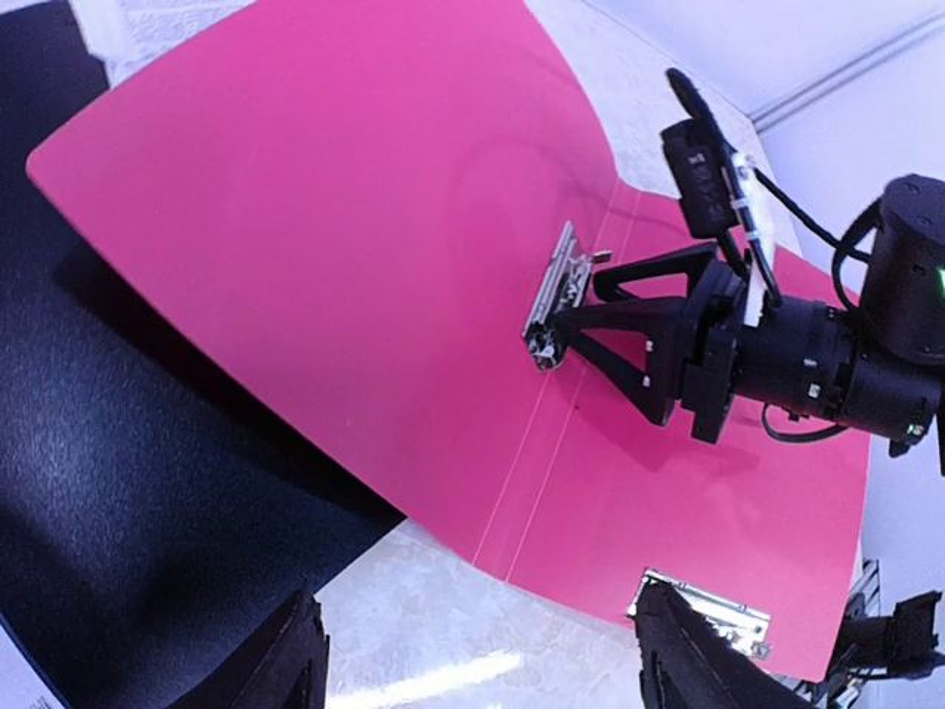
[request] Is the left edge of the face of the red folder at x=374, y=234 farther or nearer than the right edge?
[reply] nearer
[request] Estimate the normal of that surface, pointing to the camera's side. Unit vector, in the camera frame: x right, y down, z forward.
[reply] (0.77, -0.04, -0.64)
